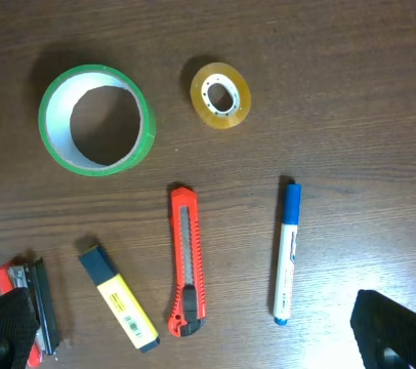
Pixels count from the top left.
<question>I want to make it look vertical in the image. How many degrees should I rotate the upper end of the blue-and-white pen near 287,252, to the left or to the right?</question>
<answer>Turn it left by 5 degrees.</answer>
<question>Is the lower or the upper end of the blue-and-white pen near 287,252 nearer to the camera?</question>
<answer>Upper.</answer>
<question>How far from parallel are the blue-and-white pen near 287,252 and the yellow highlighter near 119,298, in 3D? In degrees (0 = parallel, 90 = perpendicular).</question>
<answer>34 degrees.</answer>
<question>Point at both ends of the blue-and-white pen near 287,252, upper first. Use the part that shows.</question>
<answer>293,183 and 280,325</answer>
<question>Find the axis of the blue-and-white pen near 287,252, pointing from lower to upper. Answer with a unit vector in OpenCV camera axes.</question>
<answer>[0.06, -0.99, -0.12]</answer>
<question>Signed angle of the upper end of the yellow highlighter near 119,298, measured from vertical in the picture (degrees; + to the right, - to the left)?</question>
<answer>-34</answer>
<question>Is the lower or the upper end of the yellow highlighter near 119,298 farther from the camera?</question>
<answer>Lower.</answer>
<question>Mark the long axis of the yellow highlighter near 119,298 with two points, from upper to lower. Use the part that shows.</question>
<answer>87,250 and 153,349</answer>
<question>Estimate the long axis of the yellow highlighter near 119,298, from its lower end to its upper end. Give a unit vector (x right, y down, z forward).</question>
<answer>[-0.50, -0.85, -0.15]</answer>
